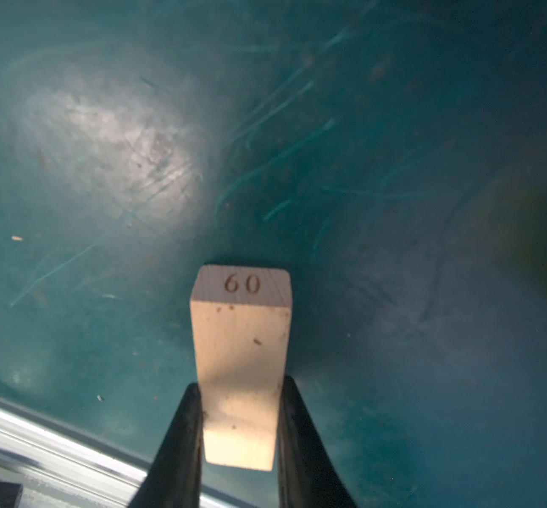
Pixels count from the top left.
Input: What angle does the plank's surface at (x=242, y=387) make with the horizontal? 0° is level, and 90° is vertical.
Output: 4 deg
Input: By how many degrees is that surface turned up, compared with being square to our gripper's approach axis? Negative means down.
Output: -2
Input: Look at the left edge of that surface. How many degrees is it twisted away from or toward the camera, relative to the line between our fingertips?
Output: 4 deg away
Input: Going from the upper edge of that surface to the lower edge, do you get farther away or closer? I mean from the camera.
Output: farther away
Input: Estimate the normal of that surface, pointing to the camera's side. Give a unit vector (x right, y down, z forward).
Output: (0.08, 0.54, -0.84)
